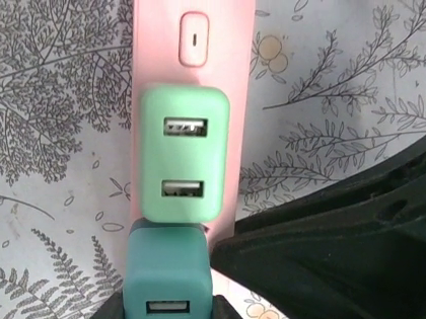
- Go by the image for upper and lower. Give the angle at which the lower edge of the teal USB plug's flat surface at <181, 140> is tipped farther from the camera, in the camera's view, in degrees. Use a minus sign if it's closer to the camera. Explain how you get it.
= Normal (right, down, forward): x=0.15, y=0.14, z=-0.98
Result: 5
